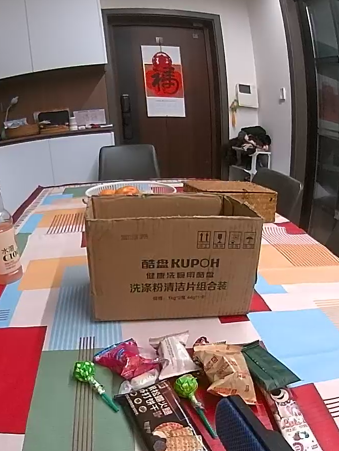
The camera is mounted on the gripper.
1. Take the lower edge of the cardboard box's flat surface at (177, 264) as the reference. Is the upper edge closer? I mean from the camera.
yes
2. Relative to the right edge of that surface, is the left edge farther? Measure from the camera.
no
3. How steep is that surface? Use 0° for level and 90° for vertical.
90 degrees
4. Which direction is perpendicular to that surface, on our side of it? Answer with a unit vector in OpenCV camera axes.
x=0.17, y=0.32, z=-0.93
